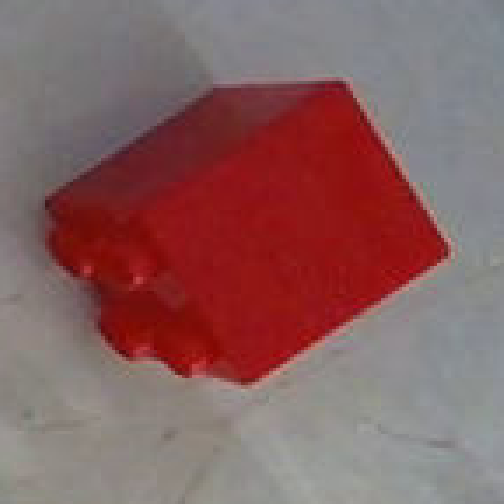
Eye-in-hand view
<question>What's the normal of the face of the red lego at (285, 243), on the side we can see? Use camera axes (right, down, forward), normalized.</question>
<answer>[0.52, 0.05, -0.85]</answer>
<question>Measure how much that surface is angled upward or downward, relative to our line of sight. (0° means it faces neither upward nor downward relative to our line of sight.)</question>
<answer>3 degrees downward.</answer>
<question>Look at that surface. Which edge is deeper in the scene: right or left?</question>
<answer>The right edge.</answer>
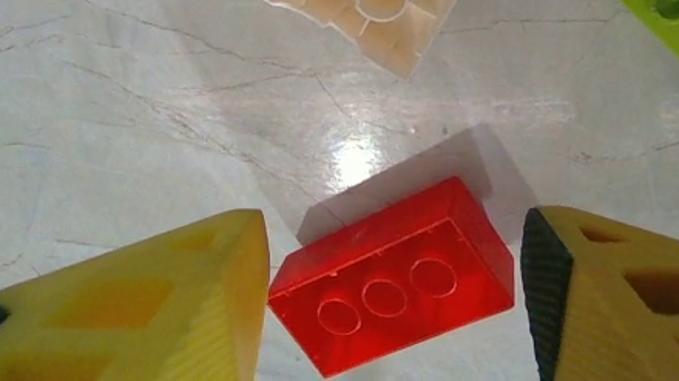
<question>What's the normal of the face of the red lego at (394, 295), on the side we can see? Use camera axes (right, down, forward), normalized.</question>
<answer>[-0.26, 0.54, -0.80]</answer>
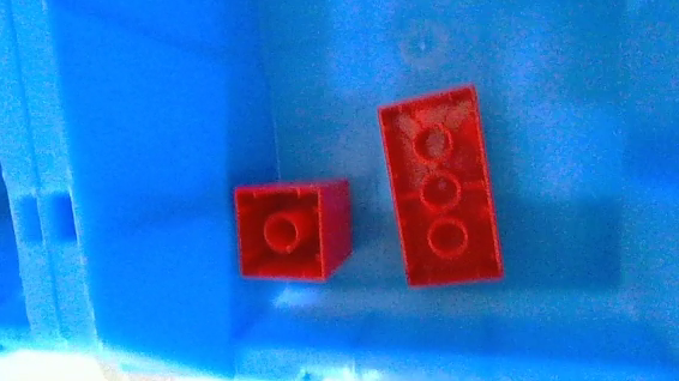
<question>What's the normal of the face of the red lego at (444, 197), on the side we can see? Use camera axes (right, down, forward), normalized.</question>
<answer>[-0.25, 0.04, -0.97]</answer>
